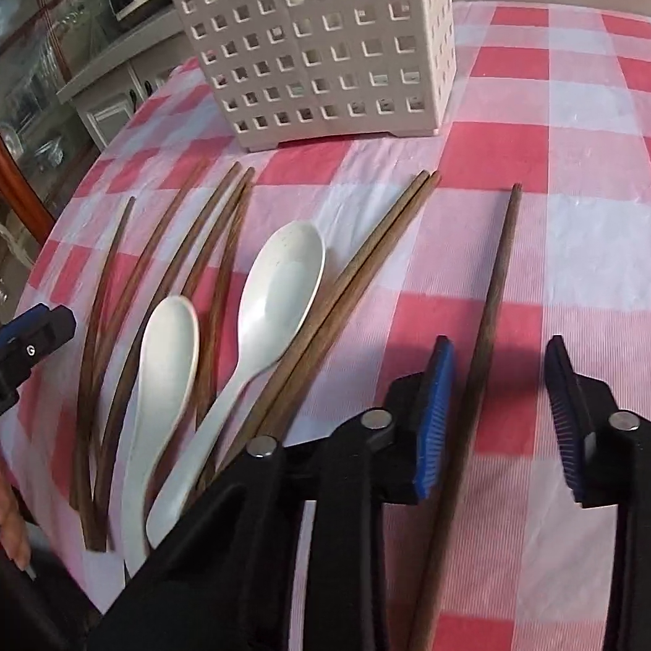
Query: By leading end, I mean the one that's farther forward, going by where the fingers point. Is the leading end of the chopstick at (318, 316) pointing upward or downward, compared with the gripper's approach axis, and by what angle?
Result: upward by 37 degrees
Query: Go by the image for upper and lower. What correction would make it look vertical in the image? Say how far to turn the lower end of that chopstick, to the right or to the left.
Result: turn it to the right by 34 degrees
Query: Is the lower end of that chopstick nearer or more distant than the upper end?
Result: nearer
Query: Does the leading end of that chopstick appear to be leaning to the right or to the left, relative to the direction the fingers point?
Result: to the right
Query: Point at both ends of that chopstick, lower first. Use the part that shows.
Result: (226, 471) and (429, 169)
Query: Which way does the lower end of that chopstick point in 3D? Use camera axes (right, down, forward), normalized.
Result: (-0.56, 0.80, -0.21)
